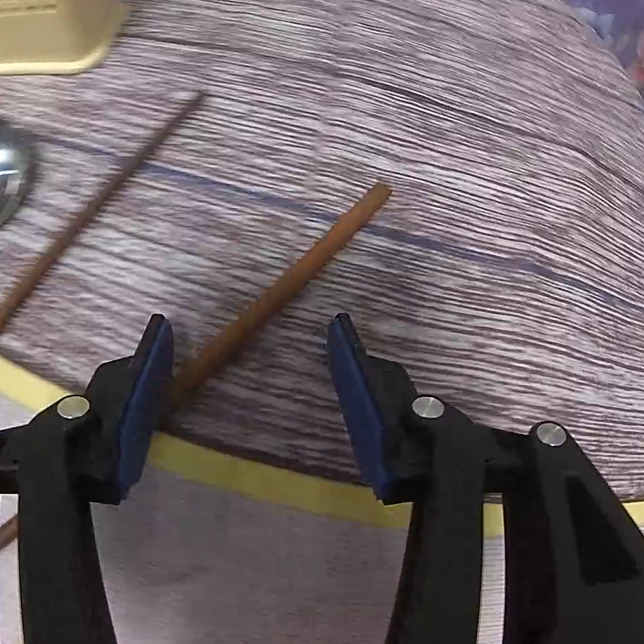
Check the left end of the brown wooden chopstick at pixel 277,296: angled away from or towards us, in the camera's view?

Towards.

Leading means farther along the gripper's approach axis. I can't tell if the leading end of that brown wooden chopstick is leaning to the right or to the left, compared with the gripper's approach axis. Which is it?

Right.

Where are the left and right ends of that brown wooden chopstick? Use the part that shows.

162,402 and 387,185

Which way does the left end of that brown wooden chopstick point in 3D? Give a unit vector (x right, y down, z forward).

[-0.64, 0.68, -0.35]

